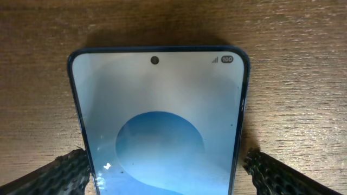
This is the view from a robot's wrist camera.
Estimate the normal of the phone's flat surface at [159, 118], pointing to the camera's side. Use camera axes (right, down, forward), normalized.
(-0.02, 0.33, -0.94)
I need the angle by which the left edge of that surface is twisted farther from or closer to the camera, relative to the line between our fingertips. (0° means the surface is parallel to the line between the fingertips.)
Farther by 1 deg
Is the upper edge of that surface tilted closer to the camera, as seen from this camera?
Yes
